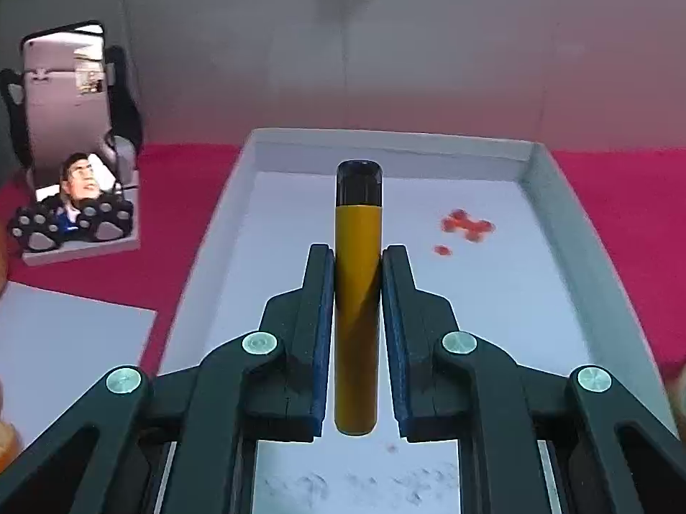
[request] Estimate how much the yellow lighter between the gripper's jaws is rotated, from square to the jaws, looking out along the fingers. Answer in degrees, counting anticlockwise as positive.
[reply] -1
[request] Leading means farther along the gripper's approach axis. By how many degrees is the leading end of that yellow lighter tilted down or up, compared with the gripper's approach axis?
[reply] 68 deg up
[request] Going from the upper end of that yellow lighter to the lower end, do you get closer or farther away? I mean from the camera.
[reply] Farther away
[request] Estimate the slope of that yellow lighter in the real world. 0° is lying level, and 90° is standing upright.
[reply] 50 deg
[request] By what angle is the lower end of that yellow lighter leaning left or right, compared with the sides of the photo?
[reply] 1 deg left
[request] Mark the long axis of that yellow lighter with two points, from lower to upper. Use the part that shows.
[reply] <354, 435> and <360, 160>
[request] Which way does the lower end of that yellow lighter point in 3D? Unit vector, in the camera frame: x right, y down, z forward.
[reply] x=-0.02, y=0.99, z=0.11
